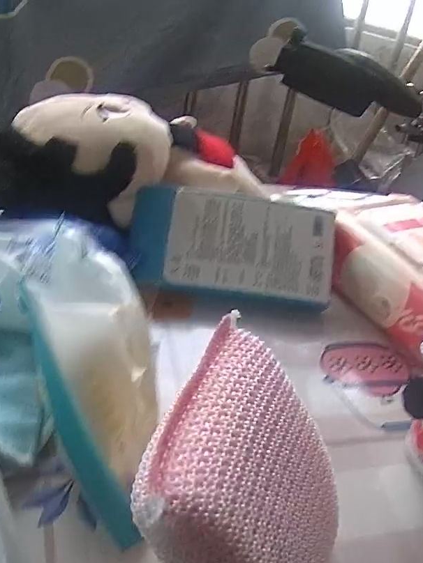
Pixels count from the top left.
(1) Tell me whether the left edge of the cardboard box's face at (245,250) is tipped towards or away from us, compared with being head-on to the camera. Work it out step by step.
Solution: Normal (right, down, forward): (0.08, -0.27, -0.96)
Result: Towards us
